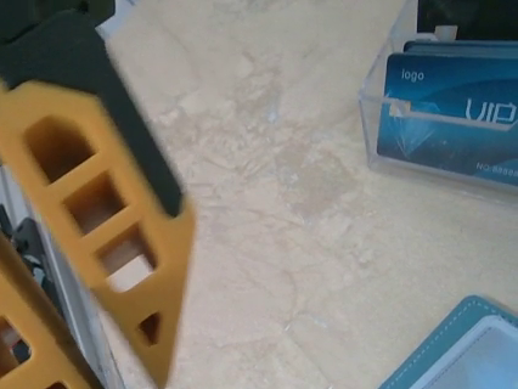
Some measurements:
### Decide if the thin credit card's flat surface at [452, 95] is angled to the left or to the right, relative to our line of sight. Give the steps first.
Normal (right, down, forward): x=-0.73, y=0.22, z=-0.65
Result: left

